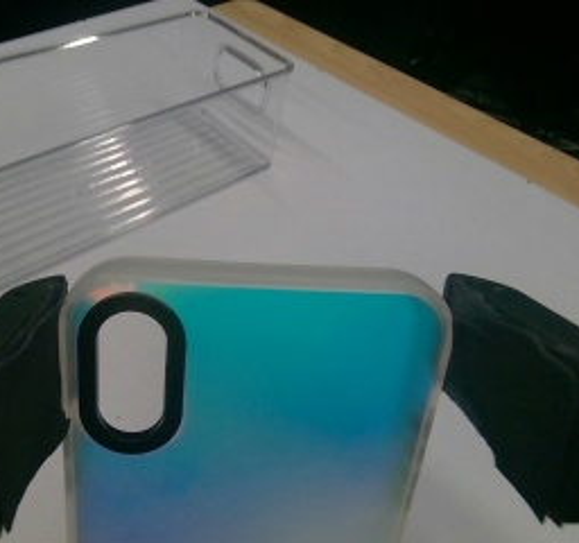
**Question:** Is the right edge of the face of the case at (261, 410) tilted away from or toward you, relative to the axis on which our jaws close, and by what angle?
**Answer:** away by 2 degrees

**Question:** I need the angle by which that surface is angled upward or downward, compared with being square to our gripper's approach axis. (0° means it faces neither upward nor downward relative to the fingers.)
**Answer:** up by 1 degree

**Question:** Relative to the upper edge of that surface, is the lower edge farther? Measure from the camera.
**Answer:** yes

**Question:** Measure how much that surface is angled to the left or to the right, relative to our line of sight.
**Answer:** right by 9 degrees

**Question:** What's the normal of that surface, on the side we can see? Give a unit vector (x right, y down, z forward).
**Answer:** [0.19, 0.29, -0.94]

